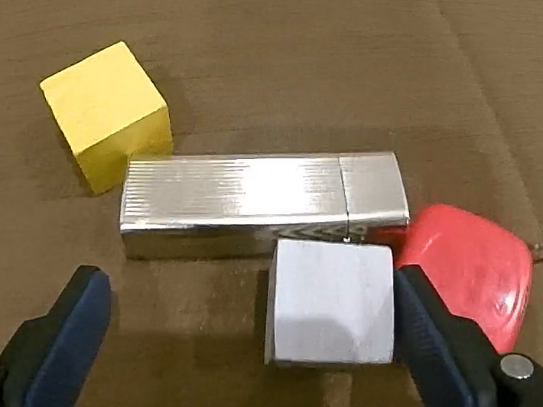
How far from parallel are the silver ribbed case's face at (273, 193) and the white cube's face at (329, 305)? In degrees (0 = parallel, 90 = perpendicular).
7°
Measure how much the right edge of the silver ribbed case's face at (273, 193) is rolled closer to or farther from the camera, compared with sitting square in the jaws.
Farther from the camera by 1°
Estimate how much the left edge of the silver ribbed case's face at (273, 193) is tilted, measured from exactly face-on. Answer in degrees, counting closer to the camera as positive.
5
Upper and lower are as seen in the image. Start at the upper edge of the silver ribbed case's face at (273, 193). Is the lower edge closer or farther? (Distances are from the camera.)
Closer
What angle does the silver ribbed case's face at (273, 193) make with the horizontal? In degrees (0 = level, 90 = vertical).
7°
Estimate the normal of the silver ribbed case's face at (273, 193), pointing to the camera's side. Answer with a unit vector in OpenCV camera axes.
x=0.07, y=-0.49, z=-0.87
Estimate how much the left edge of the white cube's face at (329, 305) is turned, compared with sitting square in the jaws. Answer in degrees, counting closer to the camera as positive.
3
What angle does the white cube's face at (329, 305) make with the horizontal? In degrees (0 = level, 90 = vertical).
1°
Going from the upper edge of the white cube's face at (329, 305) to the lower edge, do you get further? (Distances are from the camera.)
Nope
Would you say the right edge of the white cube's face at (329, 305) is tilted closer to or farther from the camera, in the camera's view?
Farther from the camera
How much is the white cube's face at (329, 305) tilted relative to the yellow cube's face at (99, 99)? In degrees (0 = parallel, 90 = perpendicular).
2°
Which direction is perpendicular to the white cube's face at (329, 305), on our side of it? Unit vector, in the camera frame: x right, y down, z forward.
x=0.10, y=-0.38, z=-0.92
